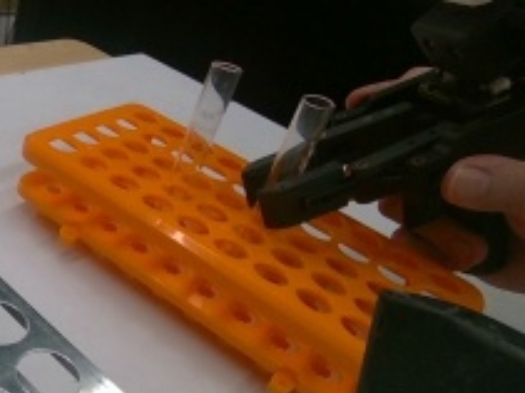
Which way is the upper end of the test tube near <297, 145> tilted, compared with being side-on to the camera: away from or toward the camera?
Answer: Toward
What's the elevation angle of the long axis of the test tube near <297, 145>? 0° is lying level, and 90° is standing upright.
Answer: 82°
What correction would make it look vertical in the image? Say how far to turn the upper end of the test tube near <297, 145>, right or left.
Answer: Turn it 30° left
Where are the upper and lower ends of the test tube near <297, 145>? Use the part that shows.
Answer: <325, 97> and <272, 190>
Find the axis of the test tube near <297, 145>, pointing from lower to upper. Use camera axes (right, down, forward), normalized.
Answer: x=0.38, y=-0.76, z=-0.52
